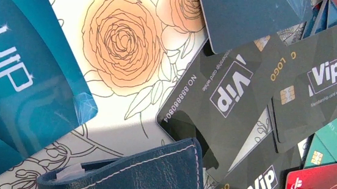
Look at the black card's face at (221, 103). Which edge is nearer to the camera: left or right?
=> the left edge
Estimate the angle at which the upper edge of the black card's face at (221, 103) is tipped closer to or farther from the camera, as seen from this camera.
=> farther from the camera by 2°
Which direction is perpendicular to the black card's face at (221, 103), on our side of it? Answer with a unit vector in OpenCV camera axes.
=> x=0.66, y=-0.06, z=-0.75
